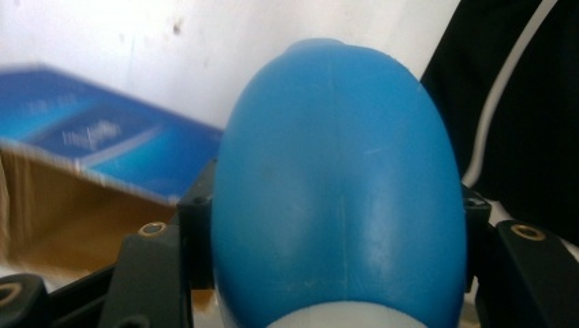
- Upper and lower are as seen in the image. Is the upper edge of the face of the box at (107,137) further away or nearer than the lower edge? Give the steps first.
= Normal (right, down, forward): x=0.37, y=-0.86, z=-0.36
Result: Further away
